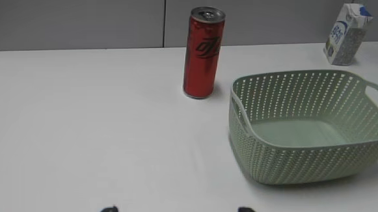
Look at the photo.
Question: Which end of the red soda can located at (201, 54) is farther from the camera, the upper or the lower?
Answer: The lower end.

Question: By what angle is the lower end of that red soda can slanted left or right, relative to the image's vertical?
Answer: Left by 7 deg.

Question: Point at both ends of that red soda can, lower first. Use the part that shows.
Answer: (196, 98) and (207, 6)

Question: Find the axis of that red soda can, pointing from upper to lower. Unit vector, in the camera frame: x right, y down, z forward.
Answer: [-0.08, 0.85, 0.53]

